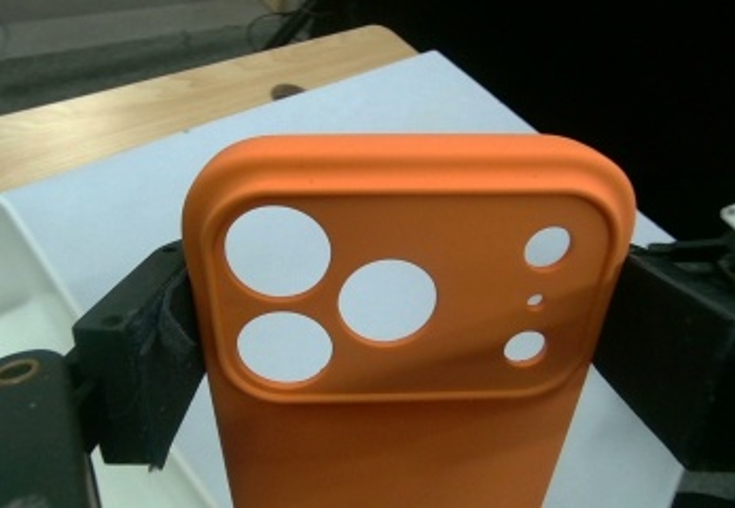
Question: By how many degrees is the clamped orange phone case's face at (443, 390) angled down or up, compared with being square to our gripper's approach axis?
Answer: down by 8°

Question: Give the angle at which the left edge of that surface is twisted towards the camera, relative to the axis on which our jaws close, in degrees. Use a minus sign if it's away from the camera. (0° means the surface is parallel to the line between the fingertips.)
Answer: 1

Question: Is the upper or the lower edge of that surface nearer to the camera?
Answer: the upper edge

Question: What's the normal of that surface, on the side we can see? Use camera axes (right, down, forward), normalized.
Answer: [0.06, 0.43, -0.90]

